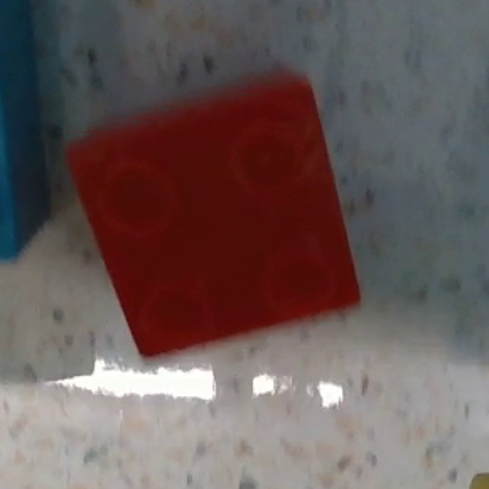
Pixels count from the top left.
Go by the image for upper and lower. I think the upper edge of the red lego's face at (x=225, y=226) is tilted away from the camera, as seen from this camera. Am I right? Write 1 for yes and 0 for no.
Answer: 0
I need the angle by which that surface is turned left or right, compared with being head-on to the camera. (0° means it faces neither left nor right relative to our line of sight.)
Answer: 2 degrees right
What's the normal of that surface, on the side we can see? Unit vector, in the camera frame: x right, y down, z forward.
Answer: x=0.06, y=0.29, z=-0.95
